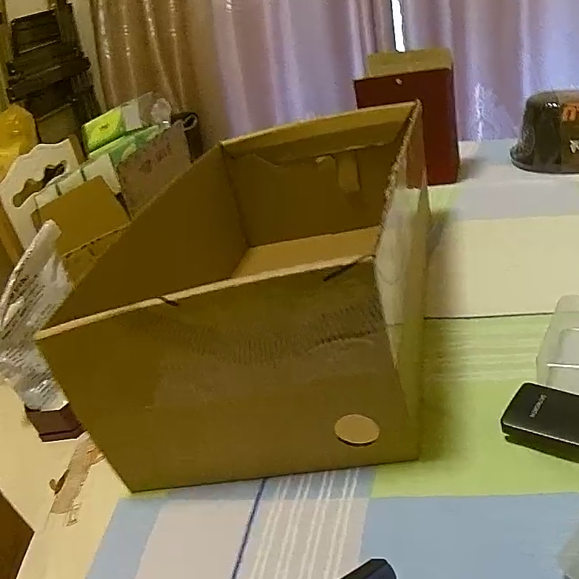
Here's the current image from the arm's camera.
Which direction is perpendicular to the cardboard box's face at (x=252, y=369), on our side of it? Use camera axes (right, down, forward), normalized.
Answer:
(-0.22, 0.51, -0.83)
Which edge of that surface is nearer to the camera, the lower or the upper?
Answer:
the upper edge
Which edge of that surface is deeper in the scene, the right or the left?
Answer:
the left edge
